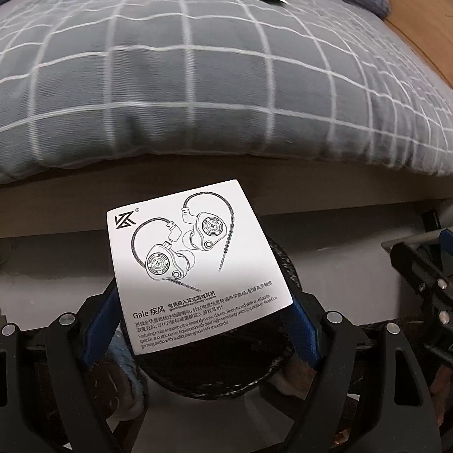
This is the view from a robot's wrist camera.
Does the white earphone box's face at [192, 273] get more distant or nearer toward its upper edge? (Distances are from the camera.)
more distant
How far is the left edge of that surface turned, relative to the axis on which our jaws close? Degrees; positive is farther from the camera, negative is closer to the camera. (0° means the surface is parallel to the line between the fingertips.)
0
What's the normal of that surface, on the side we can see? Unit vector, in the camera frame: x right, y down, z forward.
x=0.12, y=-0.48, z=-0.87
